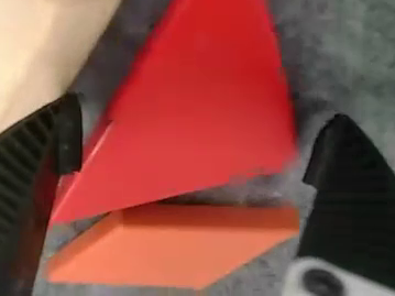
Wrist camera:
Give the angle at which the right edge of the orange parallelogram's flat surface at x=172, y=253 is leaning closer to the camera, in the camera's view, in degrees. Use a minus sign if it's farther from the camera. -7
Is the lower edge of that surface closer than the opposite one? No.
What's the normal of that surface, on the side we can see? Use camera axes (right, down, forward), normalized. [0.12, 0.71, -0.69]
